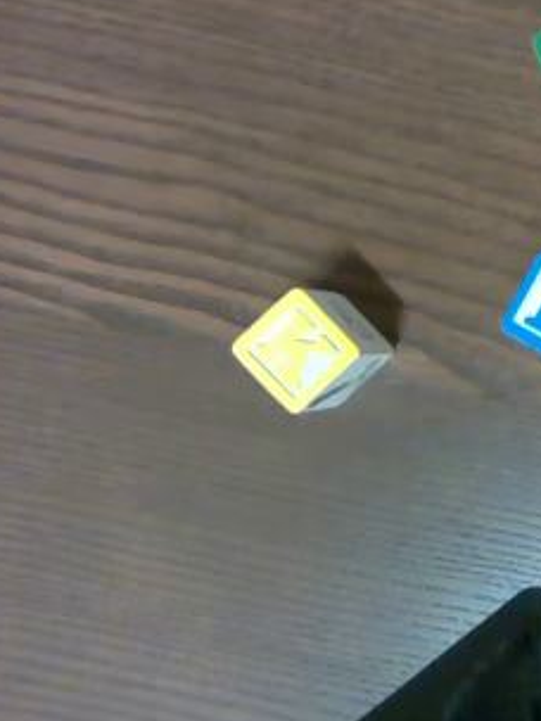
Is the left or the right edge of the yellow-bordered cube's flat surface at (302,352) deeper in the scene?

The left edge.

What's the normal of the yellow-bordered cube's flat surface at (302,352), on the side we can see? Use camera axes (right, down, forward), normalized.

(-0.46, 0.01, -0.89)

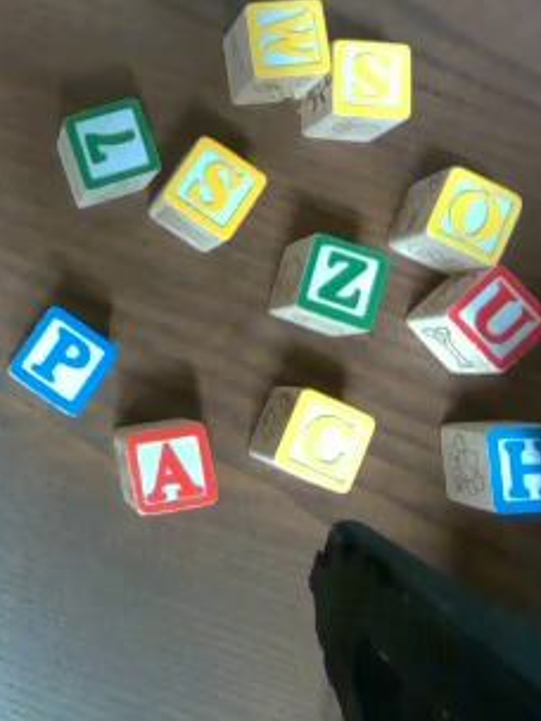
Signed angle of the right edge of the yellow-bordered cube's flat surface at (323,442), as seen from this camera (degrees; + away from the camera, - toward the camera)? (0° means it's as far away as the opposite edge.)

22

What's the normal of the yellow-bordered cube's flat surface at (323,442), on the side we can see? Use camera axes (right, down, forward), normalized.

(0.32, -0.02, -0.95)

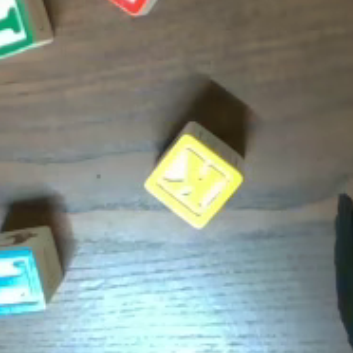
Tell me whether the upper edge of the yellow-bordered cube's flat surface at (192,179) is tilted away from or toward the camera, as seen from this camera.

Toward the camera.

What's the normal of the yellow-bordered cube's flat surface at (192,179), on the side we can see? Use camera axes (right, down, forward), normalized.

(-0.12, 0.26, -0.96)

